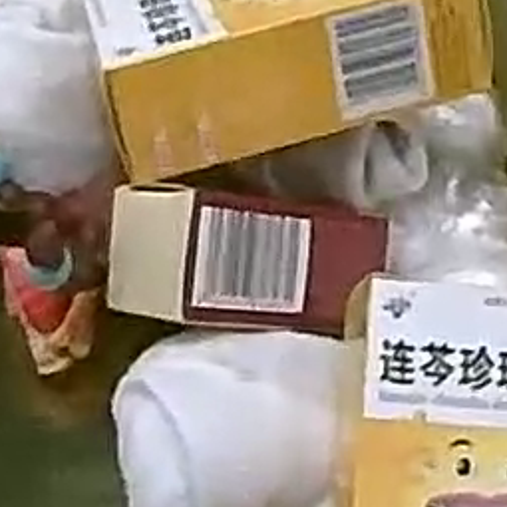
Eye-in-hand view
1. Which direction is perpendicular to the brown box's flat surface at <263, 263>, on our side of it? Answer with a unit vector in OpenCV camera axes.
[0.57, -0.02, -0.82]
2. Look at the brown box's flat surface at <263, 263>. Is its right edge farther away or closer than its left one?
farther away
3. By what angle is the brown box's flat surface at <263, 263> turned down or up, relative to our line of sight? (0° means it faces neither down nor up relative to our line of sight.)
1 degree up
